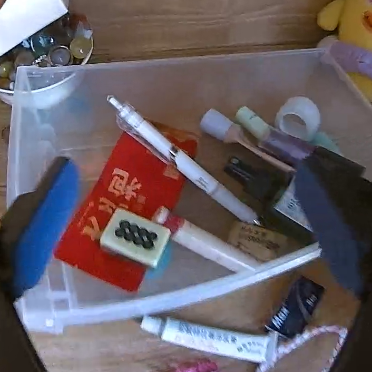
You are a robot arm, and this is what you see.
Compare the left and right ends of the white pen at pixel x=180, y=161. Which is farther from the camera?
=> right
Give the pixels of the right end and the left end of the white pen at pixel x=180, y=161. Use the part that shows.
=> x=255, y=222 and x=108, y=96
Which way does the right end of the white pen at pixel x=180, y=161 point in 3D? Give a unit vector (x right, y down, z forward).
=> x=0.74, y=0.63, z=0.23
